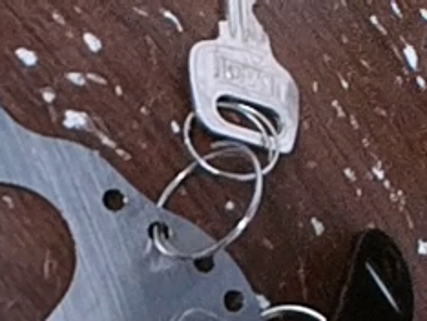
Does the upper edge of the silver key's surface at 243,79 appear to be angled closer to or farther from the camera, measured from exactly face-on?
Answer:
farther from the camera
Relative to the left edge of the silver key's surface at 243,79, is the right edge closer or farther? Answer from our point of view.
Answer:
farther
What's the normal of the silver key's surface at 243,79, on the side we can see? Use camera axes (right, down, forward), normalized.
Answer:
(0.44, -0.28, -0.85)
